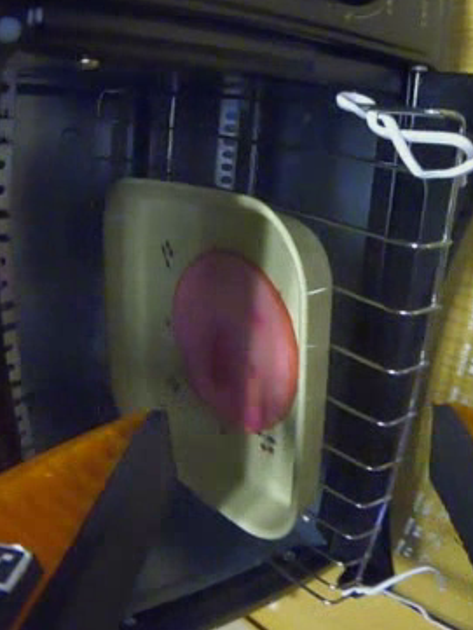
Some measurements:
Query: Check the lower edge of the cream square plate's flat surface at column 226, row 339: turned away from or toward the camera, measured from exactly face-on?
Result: away
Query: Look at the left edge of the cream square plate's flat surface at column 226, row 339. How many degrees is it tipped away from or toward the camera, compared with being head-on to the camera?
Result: away by 55 degrees
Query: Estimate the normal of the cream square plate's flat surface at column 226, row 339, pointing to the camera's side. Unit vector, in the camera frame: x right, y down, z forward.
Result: (-0.78, 0.20, -0.59)
